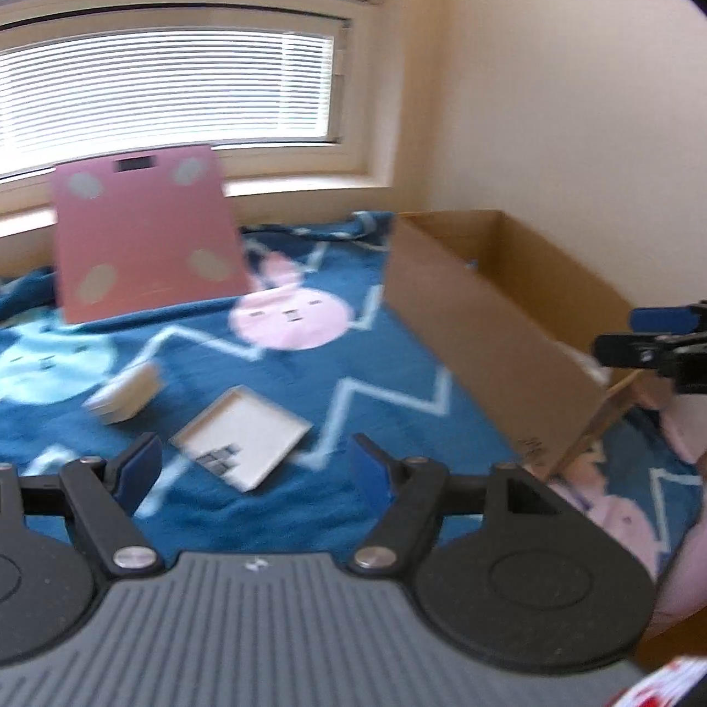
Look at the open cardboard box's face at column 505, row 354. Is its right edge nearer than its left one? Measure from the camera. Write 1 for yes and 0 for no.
1
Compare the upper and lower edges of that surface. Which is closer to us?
the upper edge
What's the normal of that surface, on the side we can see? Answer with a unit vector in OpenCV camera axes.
[-0.86, 0.25, -0.44]
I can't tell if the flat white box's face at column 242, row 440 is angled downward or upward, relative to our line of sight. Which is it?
upward
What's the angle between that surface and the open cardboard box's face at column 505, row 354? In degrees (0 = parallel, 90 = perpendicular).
87 degrees
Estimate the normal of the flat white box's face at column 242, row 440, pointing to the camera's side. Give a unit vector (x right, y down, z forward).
[0.15, -0.77, -0.63]
